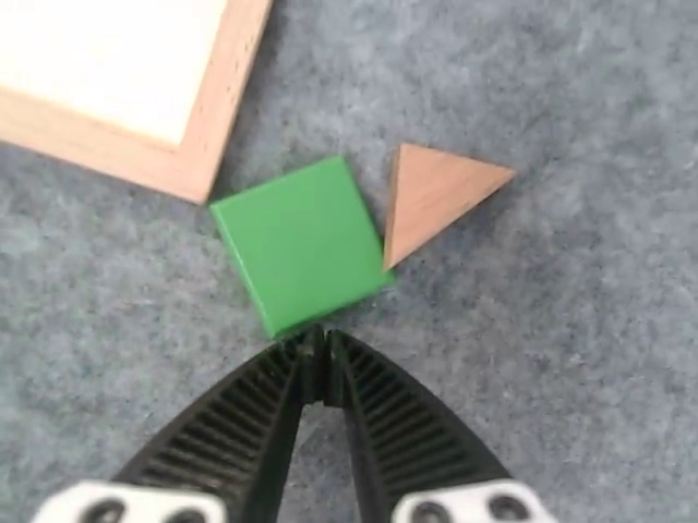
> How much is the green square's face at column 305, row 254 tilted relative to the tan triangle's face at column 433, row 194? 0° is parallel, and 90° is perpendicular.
2°
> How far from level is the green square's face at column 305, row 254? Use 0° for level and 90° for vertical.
2°
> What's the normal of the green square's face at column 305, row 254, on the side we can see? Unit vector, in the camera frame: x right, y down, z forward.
(0.20, 0.00, -0.98)
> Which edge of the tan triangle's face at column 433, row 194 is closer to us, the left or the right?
left
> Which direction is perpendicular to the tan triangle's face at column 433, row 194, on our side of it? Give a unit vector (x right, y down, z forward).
(0.18, -0.03, -0.98)
